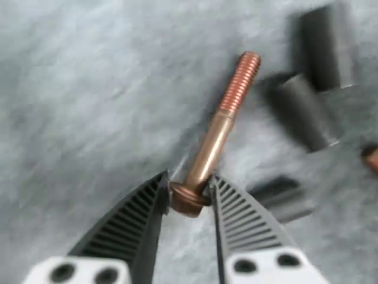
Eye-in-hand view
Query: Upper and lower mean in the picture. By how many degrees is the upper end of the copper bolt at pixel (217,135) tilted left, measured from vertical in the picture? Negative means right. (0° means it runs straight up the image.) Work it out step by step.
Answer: Ends: upper (254,53); lower (181,213)
Result: -24
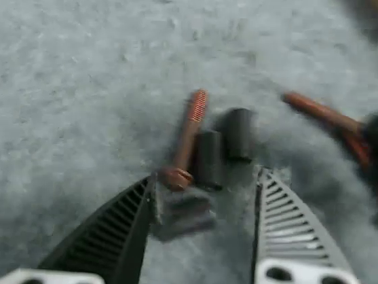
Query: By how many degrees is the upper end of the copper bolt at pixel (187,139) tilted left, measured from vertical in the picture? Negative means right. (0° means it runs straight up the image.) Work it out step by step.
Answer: Ends: upper (201,89); lower (173,189)
Result: -16
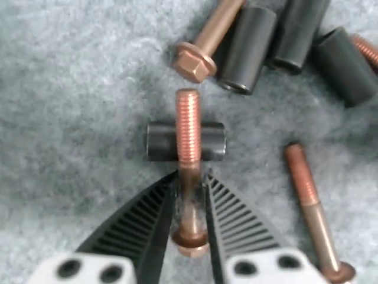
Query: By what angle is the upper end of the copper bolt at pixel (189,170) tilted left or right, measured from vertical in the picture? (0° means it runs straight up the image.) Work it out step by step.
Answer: Ends: upper (188,88); lower (191,257)
Result: 1° left
